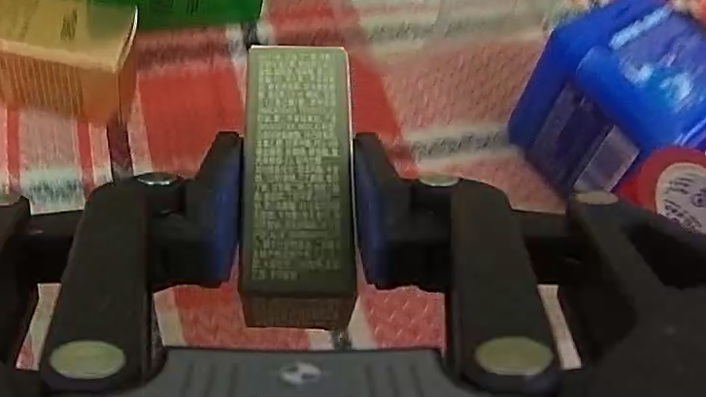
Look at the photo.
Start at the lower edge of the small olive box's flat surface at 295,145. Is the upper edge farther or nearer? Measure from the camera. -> farther
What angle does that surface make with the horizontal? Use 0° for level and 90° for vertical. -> 10°
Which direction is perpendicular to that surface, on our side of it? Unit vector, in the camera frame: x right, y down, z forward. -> x=0.03, y=-0.46, z=-0.89
